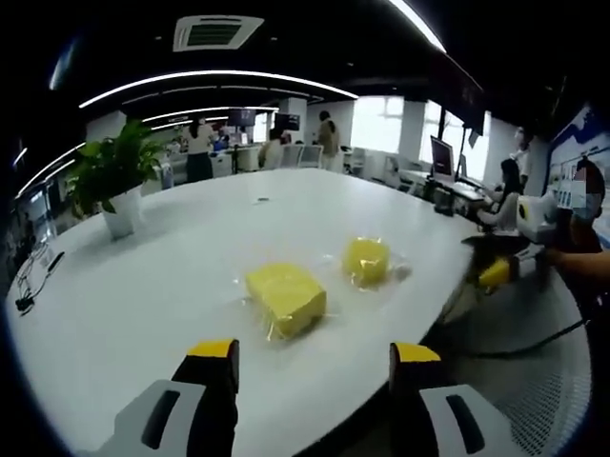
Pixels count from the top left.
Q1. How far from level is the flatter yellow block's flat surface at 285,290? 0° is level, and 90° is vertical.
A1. 2 deg

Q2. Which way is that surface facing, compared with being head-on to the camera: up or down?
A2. up

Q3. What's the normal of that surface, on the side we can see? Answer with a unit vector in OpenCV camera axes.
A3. (0.05, -0.89, -0.45)

